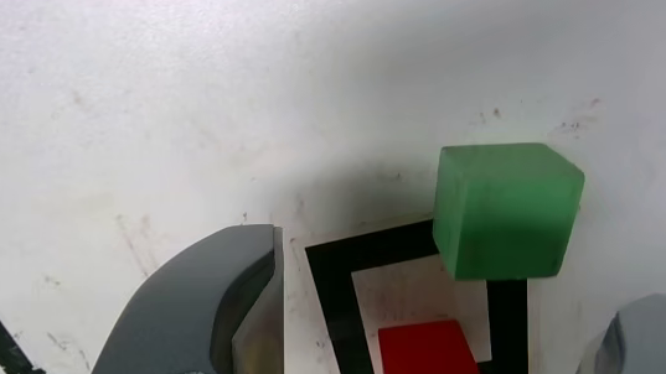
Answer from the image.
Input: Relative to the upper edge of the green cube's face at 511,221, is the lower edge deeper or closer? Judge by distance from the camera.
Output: Deeper
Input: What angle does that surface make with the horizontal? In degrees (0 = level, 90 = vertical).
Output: 3°
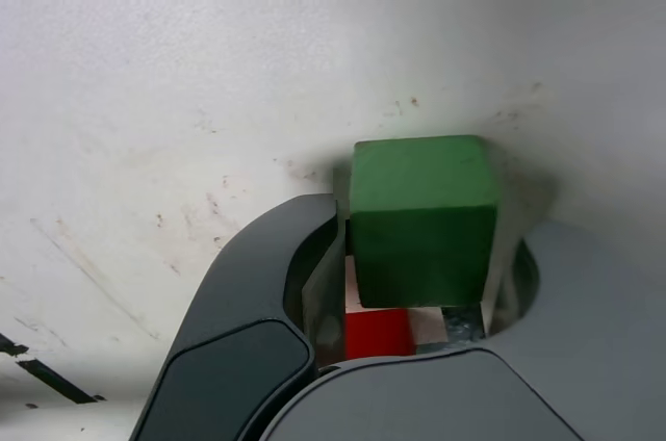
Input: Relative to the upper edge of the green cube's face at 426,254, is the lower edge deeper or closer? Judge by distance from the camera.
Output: Deeper
